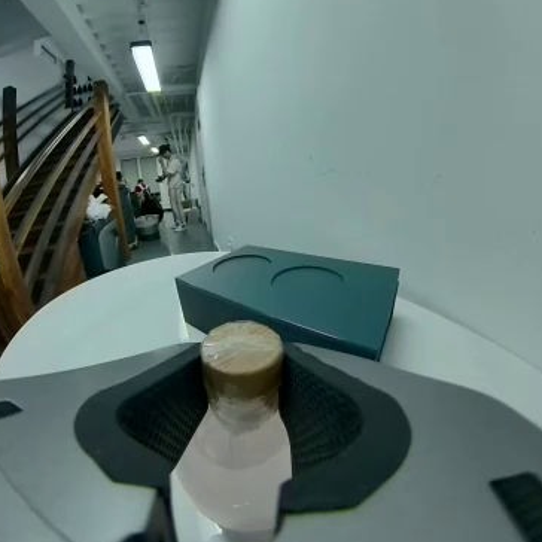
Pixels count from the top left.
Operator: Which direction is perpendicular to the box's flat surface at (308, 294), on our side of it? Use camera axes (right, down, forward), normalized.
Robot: x=-0.07, y=-0.89, z=-0.45
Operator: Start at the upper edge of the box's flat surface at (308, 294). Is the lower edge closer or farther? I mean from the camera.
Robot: closer
